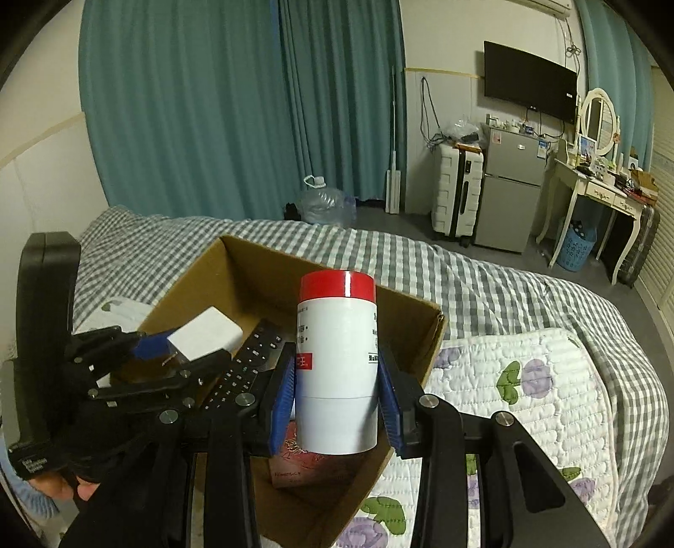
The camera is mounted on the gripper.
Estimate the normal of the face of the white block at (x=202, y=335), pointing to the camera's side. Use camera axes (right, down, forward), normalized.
[0.31, -0.76, -0.57]
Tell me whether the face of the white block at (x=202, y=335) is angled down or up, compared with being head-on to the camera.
Up.
